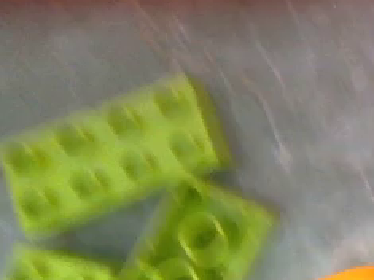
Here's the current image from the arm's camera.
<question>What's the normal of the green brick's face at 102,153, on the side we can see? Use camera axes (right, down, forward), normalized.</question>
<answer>x=-0.36, y=-0.11, z=-0.93</answer>
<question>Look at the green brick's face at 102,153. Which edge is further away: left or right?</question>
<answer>Left</answer>
